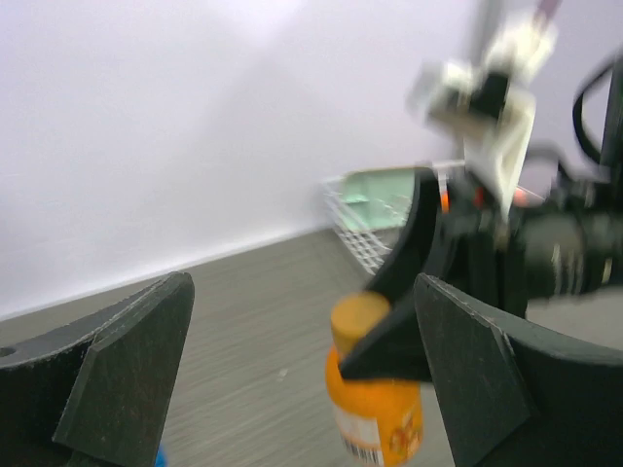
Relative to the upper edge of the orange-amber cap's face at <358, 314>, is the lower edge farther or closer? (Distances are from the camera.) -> closer
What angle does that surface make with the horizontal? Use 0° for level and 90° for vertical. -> 9 degrees
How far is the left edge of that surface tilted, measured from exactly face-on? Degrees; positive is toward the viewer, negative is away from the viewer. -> -6
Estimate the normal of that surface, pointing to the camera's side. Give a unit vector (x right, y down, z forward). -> [-0.14, -0.88, -0.46]
